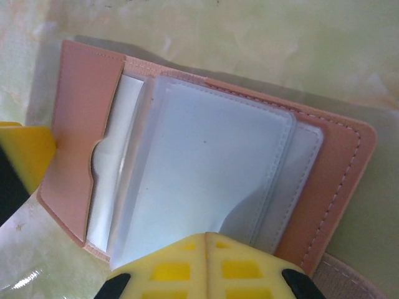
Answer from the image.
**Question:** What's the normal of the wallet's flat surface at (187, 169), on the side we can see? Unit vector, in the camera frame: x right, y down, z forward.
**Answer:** (-0.52, 0.07, -0.85)

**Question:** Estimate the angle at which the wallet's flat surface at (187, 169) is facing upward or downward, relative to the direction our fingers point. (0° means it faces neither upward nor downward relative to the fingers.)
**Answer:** 21 degrees upward

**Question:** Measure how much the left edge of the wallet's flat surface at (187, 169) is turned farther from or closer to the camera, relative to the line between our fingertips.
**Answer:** 30 degrees farther from the camera

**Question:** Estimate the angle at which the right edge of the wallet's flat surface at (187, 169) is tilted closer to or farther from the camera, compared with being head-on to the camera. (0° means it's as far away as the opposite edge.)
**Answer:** 34 degrees closer to the camera

